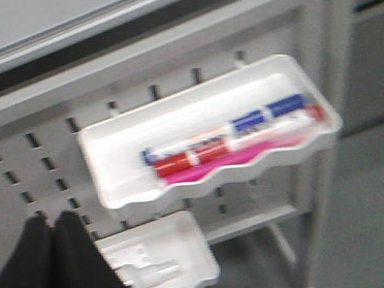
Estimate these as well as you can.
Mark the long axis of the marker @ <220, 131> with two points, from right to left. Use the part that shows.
<305, 99> and <143, 160>
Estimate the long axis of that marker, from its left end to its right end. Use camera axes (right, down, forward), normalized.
(0.92, -0.37, 0.10)
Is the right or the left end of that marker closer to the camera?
The left end.
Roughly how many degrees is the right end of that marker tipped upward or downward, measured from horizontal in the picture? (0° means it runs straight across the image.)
Upward by 21°.
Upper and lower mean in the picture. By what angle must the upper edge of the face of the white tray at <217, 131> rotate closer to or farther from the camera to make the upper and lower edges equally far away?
Turn it closer to the camera by 31°.
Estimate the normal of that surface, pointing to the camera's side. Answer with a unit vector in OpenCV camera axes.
(-0.09, -0.49, -0.87)
